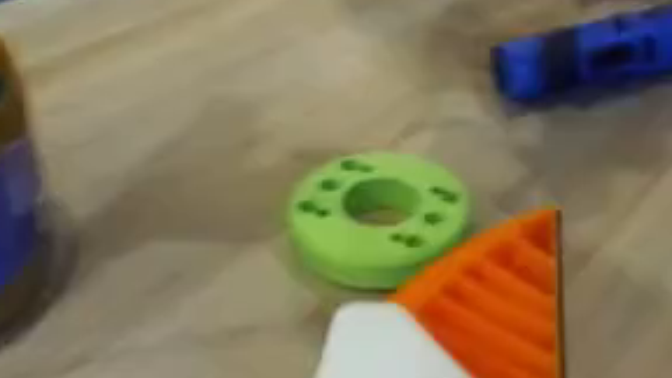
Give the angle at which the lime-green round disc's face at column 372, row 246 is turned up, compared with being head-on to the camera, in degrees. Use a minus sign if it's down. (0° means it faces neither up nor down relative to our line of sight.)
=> 48
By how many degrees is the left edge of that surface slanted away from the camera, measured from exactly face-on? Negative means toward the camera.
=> 4
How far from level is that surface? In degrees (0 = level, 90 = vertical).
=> 1°
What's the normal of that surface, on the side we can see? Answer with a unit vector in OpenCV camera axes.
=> x=-0.07, y=-0.79, z=-0.61
